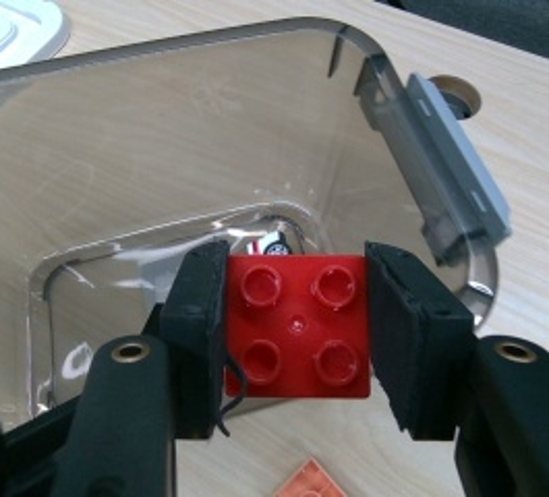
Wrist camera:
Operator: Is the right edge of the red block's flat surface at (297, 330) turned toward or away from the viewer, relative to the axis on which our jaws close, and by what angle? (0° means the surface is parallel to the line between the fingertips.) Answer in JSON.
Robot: {"direction": "toward", "degrees": 1}
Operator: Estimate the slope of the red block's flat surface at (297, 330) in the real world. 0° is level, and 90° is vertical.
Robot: 21°
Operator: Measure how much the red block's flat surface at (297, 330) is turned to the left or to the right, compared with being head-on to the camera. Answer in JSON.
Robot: {"direction": "right", "degrees": 4}
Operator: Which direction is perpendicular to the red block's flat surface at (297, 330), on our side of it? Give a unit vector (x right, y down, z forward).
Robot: (0.02, -0.10, -0.99)
